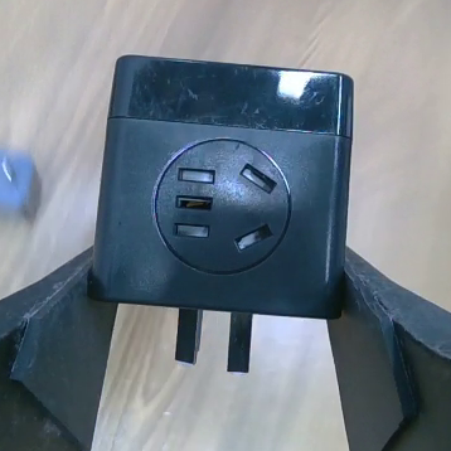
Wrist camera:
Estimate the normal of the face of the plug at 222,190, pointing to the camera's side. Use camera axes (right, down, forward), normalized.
(-0.02, -0.01, -1.00)
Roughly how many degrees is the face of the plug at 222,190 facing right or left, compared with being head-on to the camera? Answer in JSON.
{"direction": "left", "degrees": 2}
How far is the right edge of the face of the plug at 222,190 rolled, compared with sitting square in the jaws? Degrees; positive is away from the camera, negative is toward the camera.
1
